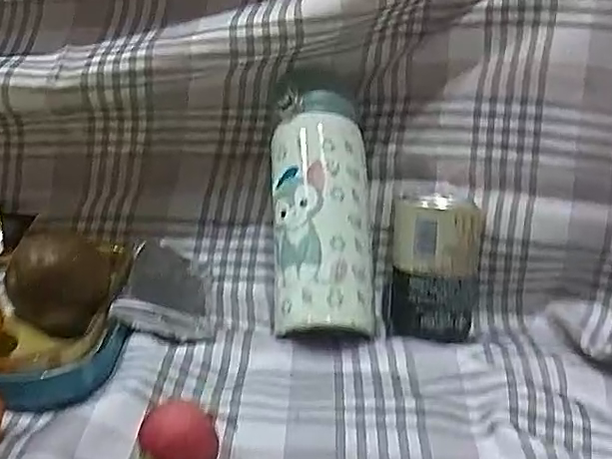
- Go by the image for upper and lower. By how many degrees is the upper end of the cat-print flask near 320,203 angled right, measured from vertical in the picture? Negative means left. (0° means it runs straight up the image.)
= -2
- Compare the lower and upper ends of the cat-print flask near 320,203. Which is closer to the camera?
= the lower end
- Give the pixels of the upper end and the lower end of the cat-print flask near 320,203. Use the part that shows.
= 313,72 and 324,335
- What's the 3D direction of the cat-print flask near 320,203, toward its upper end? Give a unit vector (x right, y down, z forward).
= x=-0.01, y=-0.91, z=0.42
